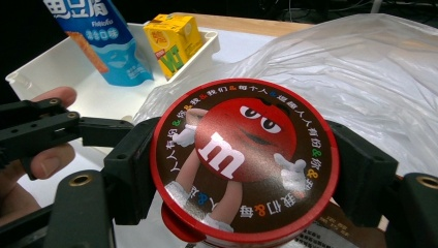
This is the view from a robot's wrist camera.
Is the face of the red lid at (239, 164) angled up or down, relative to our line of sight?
up
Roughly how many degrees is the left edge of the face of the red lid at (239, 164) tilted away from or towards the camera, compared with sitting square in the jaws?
1° away
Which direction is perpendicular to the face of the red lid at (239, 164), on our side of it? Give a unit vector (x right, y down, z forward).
x=-0.01, y=-0.58, z=-0.82
